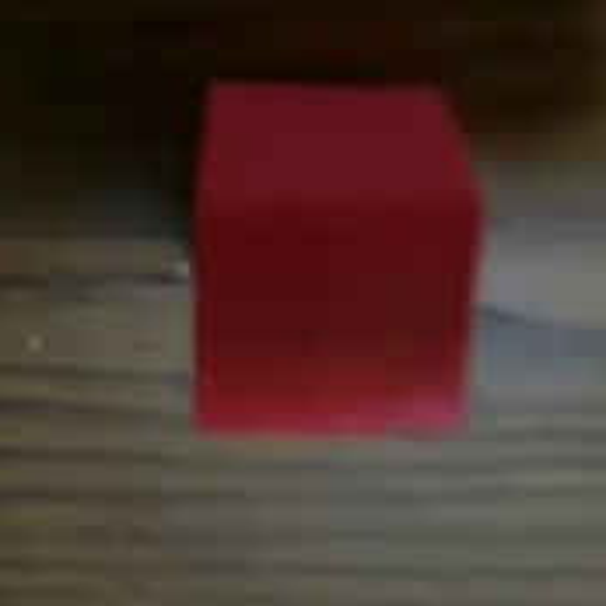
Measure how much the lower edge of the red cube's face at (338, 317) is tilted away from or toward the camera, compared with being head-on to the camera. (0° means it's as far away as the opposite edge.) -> Away from the camera by 29 deg
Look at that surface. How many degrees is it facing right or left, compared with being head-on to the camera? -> Right by 7 deg
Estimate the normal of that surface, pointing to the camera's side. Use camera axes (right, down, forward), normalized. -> [0.07, 0.48, -0.87]
